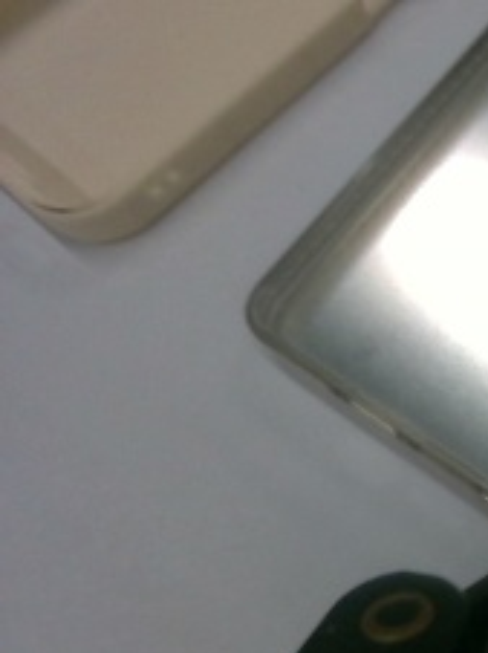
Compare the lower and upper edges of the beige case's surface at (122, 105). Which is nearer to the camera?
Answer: lower
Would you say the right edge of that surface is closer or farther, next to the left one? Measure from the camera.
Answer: closer
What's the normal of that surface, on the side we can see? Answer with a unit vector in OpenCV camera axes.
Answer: (-0.50, -0.36, -0.79)
